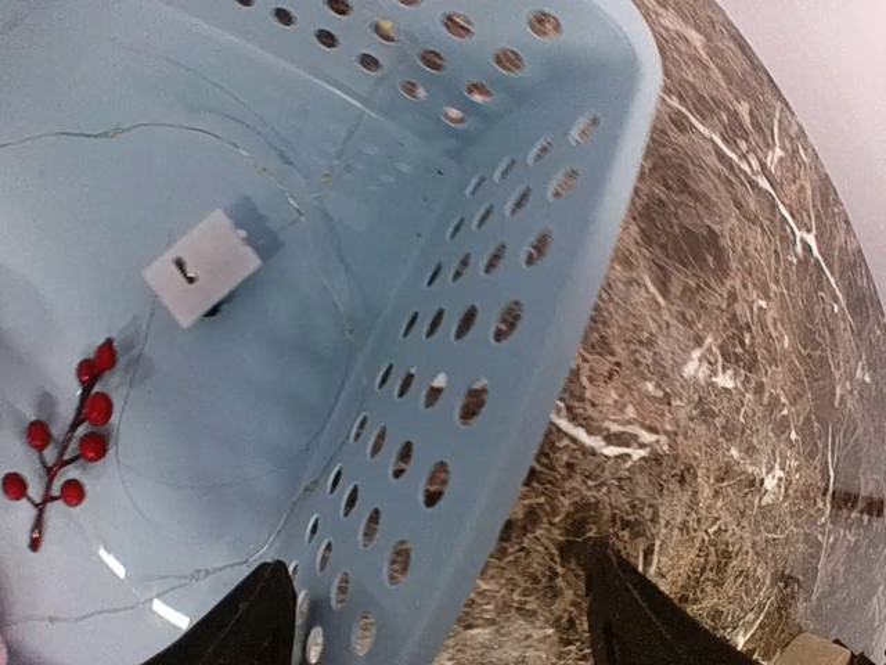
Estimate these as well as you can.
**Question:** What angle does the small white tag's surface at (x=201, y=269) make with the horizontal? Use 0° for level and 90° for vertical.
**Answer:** 3°.

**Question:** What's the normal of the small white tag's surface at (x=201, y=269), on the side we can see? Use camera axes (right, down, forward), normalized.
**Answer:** x=0.34, y=0.01, z=-0.94

